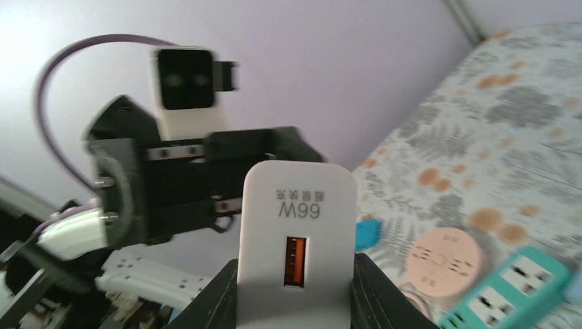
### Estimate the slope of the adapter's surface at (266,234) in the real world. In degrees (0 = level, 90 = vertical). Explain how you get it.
Normal (right, down, forward): [0.03, -0.10, -0.99]
Up: [-0.70, -0.62, -0.36]
Result: 66°

